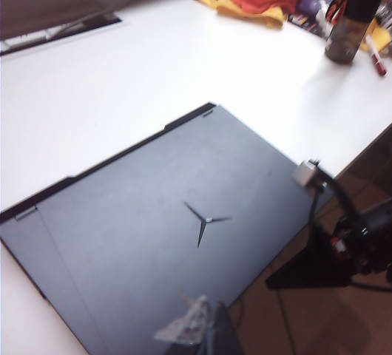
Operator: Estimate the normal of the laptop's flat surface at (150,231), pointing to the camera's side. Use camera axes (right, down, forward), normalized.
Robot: [0.08, -0.62, -0.78]
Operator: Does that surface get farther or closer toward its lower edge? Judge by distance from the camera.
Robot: Closer
